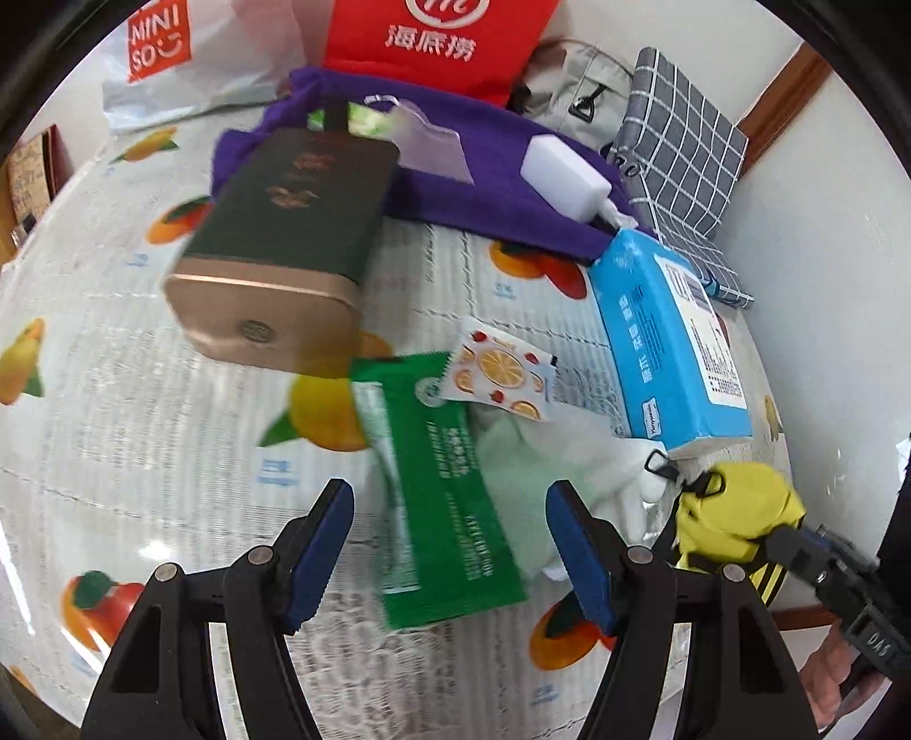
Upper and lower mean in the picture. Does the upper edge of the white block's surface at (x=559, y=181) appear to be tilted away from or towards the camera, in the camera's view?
Towards.
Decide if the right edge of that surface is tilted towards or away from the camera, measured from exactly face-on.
Towards.
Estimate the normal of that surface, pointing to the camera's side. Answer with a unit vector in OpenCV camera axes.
x=-0.83, y=0.44, z=-0.34
